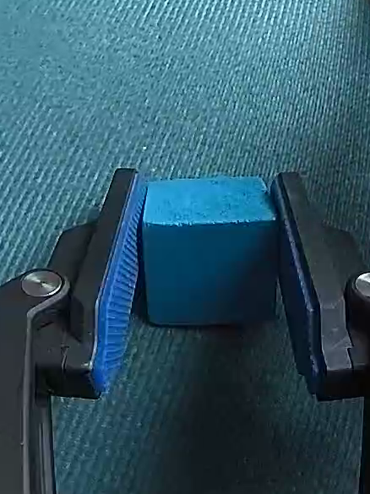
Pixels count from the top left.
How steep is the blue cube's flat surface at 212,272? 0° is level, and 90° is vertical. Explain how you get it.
Normal (right, down, forward): [-0.02, 0.50, -0.87]
Up: [0.07, -0.31, -0.95]
Result: 48 deg

